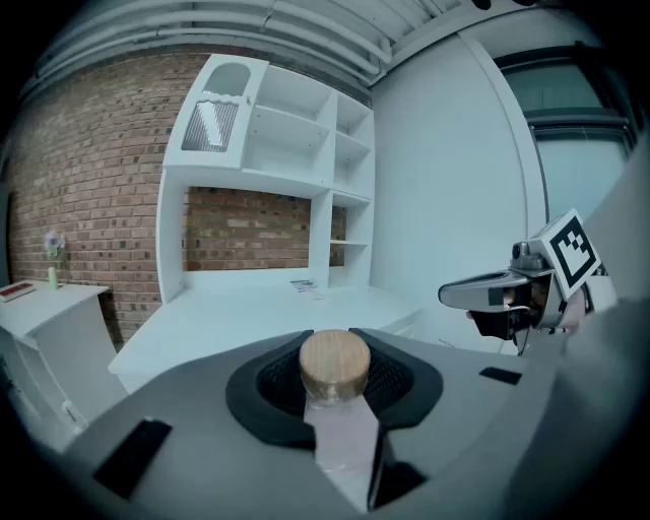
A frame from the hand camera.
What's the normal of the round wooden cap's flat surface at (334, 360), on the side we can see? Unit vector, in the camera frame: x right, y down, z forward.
x=-0.01, y=-0.80, z=-0.60

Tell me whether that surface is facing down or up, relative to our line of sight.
Up

